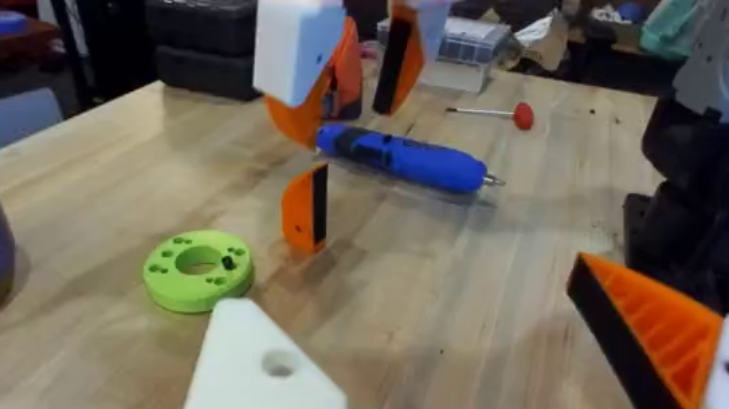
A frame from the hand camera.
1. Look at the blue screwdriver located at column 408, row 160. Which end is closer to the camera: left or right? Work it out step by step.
Ends: left column 317, row 133; right column 503, row 186
Axis, right to left (right, down, forward): [-0.88, -0.30, 0.37]
Result: The right end.
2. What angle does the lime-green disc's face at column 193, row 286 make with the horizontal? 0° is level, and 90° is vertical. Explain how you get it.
Normal (right, down, forward): [0.06, -0.83, -0.55]
Up: [0.07, -0.84, -0.54]
Result: 1°.
